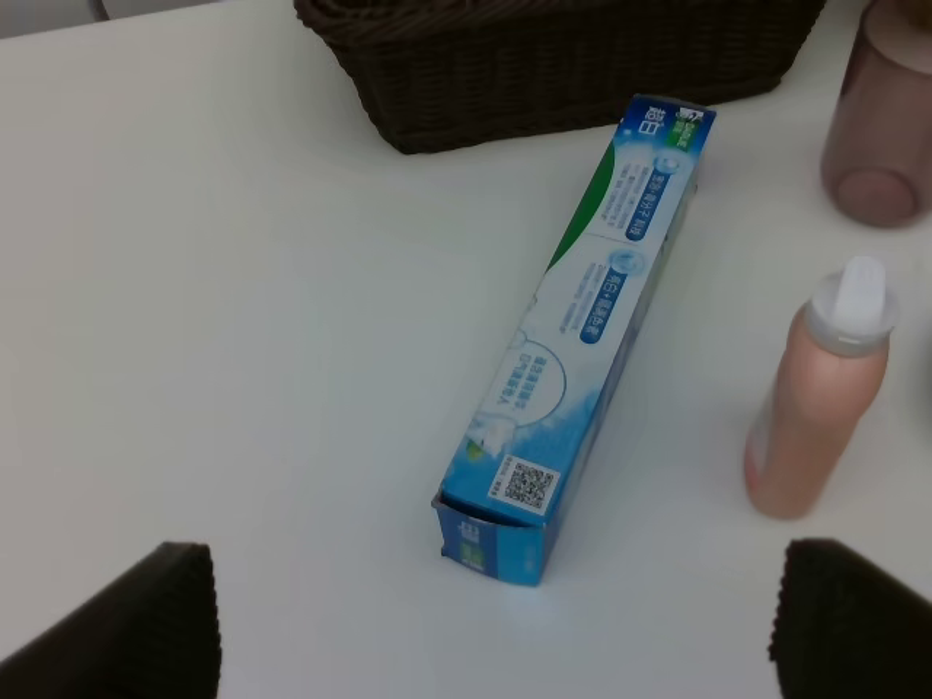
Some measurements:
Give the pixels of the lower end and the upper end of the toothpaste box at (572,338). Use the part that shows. (476,571) and (672,95)
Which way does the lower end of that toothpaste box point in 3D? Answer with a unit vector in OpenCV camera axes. x=-0.37, y=0.76, z=-0.53
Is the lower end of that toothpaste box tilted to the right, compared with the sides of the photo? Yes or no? no
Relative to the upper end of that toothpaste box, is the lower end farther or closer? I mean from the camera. closer
